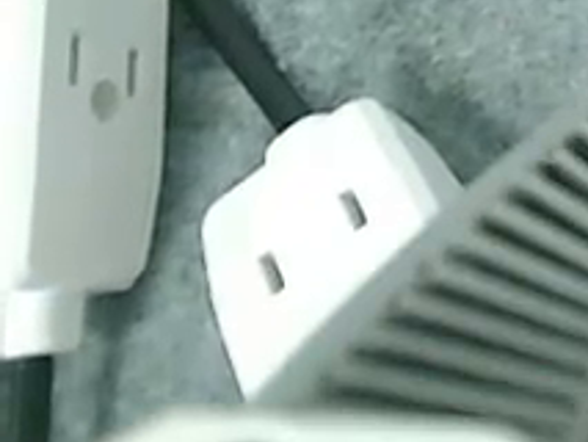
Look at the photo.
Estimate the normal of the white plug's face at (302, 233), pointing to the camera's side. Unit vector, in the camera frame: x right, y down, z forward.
[-0.60, -0.38, -0.71]
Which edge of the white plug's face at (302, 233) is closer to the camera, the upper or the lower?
Lower.
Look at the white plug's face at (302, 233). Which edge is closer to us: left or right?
Right.
